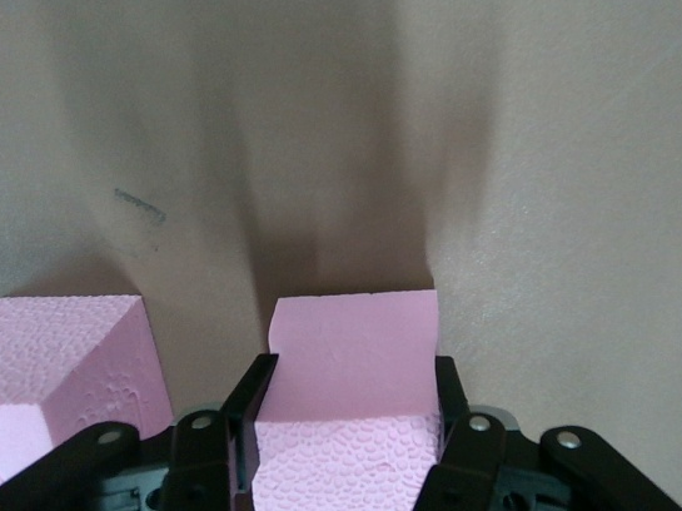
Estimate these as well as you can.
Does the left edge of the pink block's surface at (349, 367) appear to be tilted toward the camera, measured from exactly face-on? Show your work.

Normal (right, down, forward): (-0.13, -0.87, -0.48)
Result: No.

